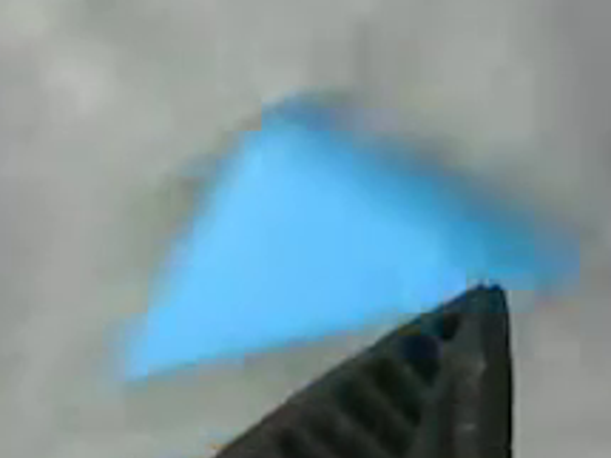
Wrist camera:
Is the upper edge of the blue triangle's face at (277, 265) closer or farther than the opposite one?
Closer
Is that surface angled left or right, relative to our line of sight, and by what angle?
15 degrees left
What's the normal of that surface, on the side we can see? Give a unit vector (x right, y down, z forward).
x=-0.23, y=0.27, z=-0.93
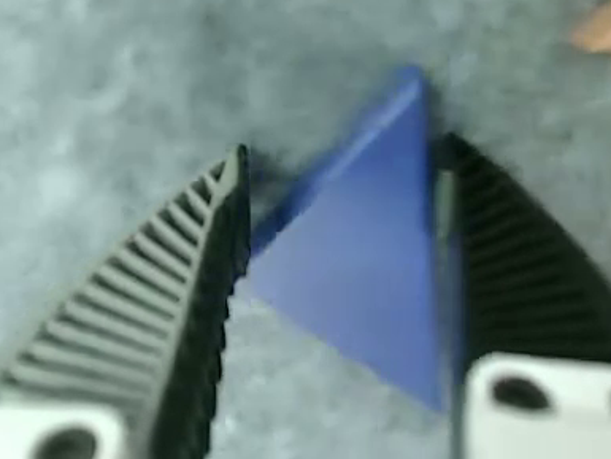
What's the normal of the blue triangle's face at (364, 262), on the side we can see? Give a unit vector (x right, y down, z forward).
x=0.00, y=0.63, z=-0.78
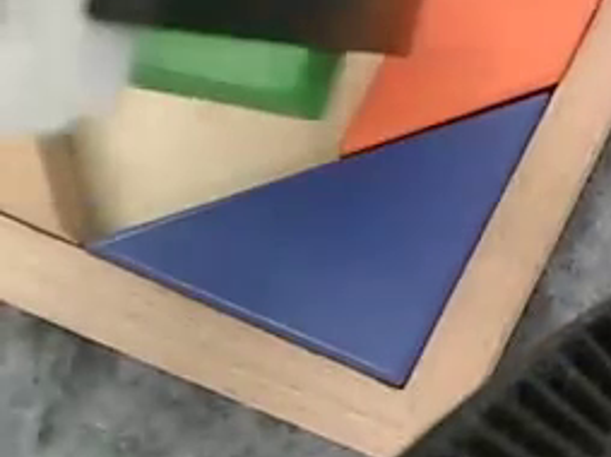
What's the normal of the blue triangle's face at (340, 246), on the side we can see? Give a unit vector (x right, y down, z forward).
x=-0.26, y=-0.18, z=-0.95
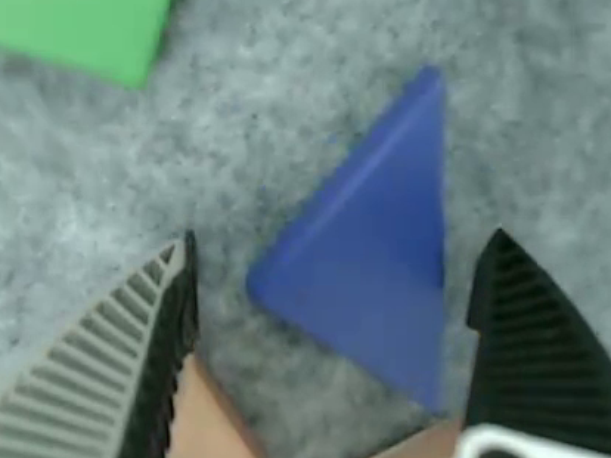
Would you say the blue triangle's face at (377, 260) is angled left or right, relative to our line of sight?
Right
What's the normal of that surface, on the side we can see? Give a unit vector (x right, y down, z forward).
x=0.27, y=0.41, z=-0.87
